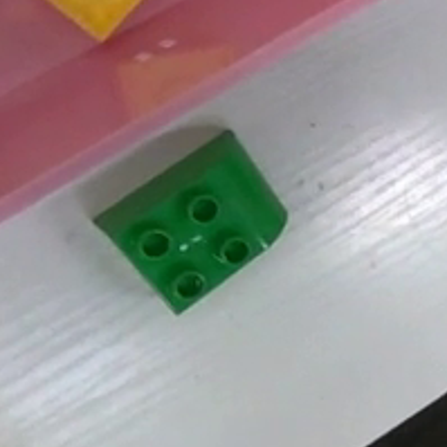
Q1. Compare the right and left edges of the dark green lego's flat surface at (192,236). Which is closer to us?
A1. Left.

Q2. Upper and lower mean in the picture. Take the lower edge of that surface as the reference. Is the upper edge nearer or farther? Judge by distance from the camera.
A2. Nearer.

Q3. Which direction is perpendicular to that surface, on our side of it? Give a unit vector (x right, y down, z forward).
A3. (0.30, 0.20, -0.93)

